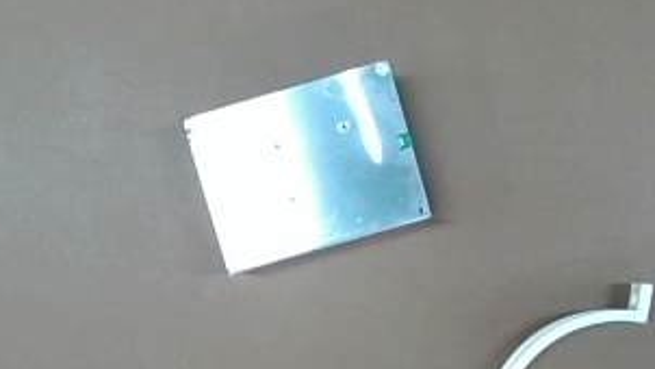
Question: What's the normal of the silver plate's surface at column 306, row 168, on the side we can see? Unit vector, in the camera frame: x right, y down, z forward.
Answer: (-0.06, -0.04, -1.00)

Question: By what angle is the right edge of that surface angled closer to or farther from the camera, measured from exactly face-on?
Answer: 5 deg closer to the camera

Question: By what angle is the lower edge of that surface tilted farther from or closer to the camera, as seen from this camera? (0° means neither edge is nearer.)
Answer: 3 deg closer to the camera

